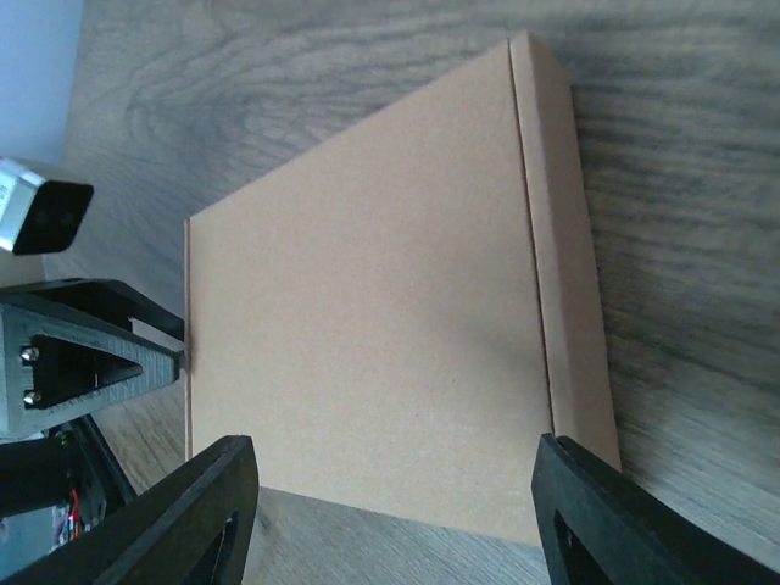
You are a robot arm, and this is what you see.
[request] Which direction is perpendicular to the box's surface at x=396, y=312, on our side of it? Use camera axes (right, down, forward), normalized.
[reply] x=-0.68, y=-0.05, z=-0.73
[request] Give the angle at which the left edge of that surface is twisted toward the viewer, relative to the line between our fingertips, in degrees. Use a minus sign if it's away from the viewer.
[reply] -42
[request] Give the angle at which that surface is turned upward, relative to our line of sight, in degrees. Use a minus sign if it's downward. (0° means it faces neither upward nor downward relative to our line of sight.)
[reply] 1
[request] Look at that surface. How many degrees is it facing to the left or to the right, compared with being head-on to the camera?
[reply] 42° left
